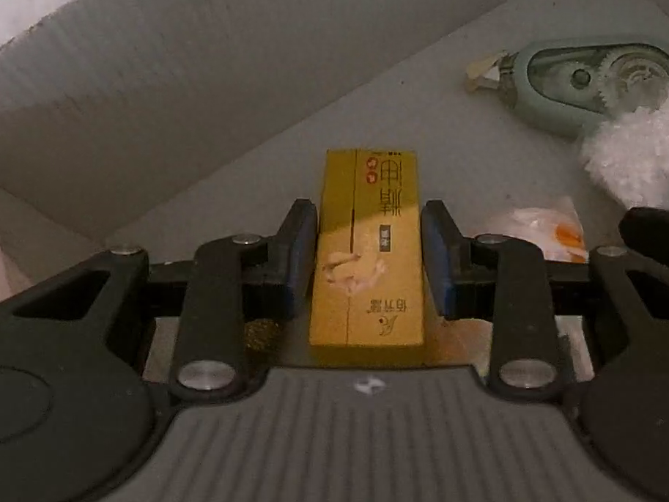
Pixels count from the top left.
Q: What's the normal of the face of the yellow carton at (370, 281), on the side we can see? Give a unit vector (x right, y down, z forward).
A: [-0.14, -0.49, -0.86]
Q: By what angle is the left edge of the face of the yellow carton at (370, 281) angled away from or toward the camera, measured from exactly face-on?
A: 6 degrees away.
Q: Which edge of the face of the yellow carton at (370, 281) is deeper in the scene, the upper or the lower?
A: Upper.
